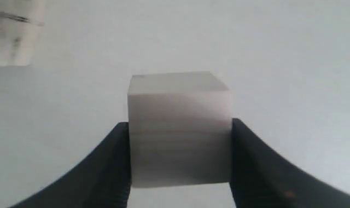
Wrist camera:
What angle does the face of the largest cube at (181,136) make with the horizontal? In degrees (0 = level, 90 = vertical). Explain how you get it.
Normal (right, down, forward): (0.08, 0.23, -0.97)
Up: (0.04, 0.22, -0.97)
Result: 2°

